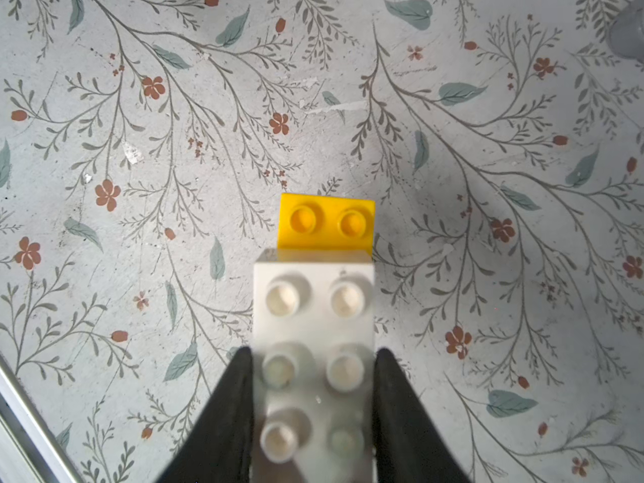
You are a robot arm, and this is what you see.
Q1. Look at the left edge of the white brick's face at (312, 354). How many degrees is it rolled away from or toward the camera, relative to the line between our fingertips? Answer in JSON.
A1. {"direction": "toward", "degrees": 1}

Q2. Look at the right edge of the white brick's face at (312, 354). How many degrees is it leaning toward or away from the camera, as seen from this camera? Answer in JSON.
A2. {"direction": "none", "degrees": 0}

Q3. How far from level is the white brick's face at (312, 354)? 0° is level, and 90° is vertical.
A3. 5°.

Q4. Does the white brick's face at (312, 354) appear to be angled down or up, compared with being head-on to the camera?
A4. Down.

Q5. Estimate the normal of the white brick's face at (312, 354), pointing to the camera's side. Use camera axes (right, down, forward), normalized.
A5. [0.03, 0.07, -1.00]

